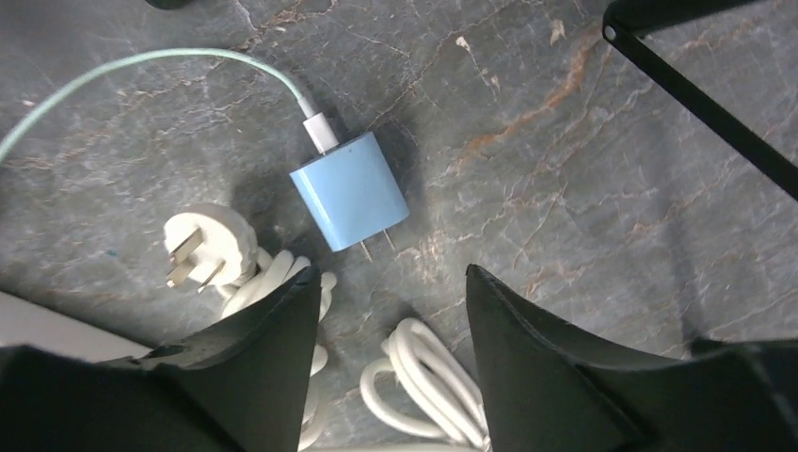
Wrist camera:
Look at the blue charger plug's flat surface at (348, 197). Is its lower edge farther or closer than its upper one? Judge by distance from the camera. farther
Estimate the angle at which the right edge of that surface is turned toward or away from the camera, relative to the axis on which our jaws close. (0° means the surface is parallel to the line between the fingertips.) away by 8 deg
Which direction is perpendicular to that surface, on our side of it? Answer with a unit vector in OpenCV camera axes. x=0.13, y=0.23, z=-0.97
